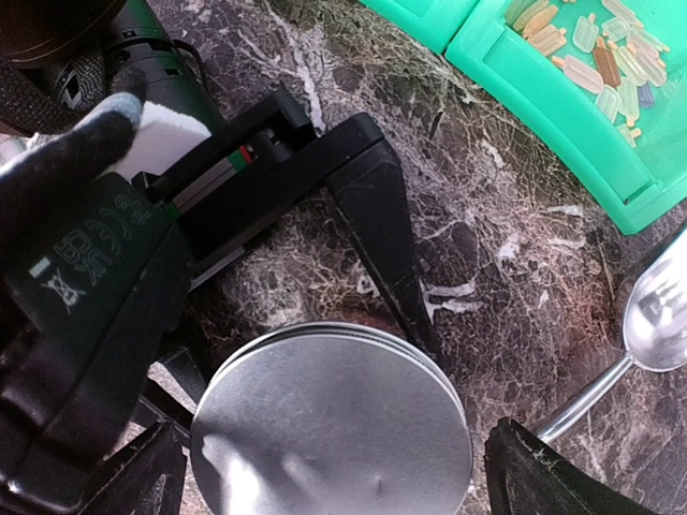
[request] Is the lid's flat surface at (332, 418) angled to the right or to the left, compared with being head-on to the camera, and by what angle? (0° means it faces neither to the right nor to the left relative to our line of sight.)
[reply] To the left by 5 deg
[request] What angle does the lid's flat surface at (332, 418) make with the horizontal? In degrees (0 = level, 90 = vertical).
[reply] 2 deg
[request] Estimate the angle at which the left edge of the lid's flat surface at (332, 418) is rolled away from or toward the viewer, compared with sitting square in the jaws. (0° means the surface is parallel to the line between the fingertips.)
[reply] Away from the viewer by 4 deg
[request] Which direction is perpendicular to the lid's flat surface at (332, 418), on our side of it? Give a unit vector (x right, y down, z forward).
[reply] (-0.05, -0.07, -1.00)
